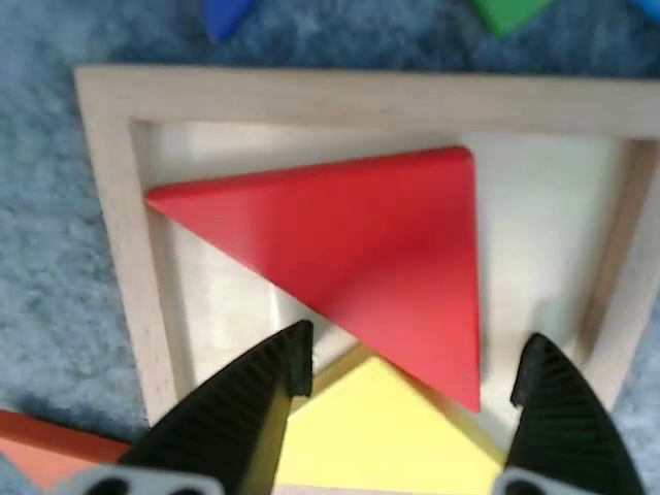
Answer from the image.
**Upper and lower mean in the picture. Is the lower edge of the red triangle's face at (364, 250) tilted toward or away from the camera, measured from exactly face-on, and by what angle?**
26 degrees away

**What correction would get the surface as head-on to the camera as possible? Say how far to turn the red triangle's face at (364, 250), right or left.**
0 degrees

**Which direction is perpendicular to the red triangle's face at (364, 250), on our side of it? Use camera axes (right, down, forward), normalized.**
[-0.07, 0.43, -0.90]

